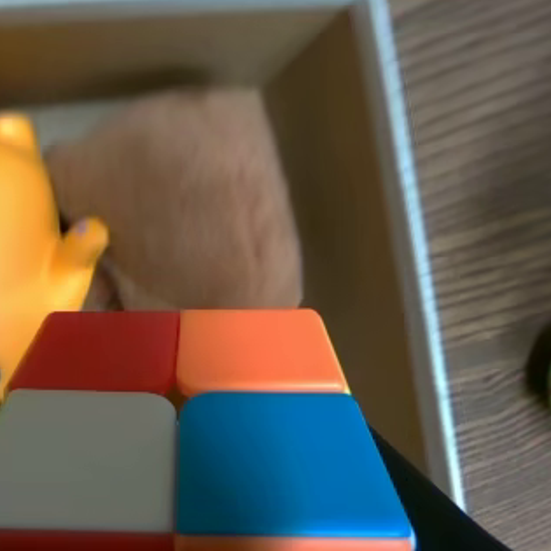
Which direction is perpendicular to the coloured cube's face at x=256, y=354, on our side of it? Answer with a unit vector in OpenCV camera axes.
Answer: [0.10, -0.89, -0.45]
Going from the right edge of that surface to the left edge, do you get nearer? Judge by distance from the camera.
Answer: Yes.
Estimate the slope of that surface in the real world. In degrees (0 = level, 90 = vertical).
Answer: 63 degrees.
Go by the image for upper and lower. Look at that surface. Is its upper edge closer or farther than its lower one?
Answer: Farther.
